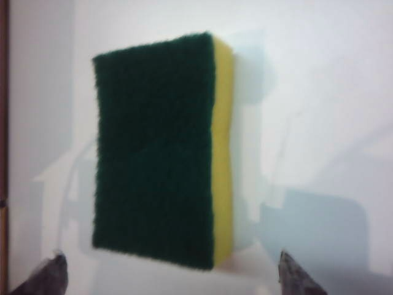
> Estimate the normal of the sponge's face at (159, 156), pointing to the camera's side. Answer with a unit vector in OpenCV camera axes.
(-0.45, 0.00, -0.89)
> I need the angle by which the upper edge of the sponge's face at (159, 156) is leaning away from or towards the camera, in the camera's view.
2° towards
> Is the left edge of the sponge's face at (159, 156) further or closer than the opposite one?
further
